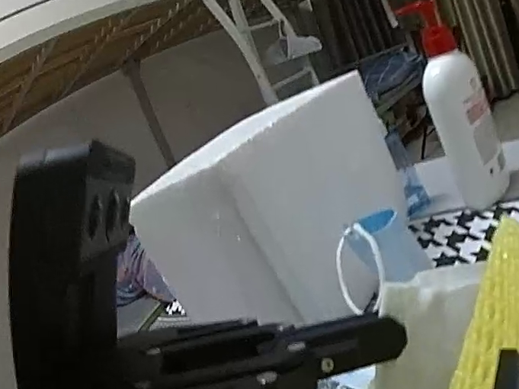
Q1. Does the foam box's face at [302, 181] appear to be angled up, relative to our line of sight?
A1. yes

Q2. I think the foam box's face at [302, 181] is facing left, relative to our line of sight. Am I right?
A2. no

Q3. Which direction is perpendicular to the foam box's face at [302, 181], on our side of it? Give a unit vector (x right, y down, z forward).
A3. (0.62, -0.16, -0.77)

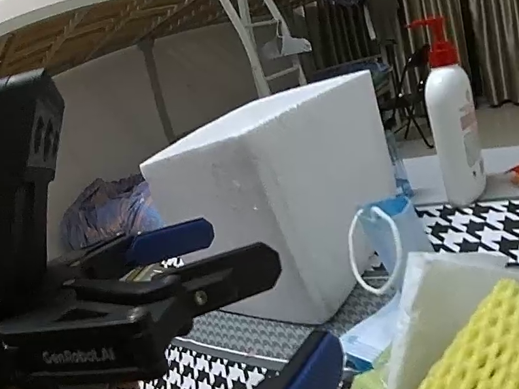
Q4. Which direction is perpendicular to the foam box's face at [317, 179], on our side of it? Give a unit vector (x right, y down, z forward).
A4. (0.68, -0.05, -0.73)

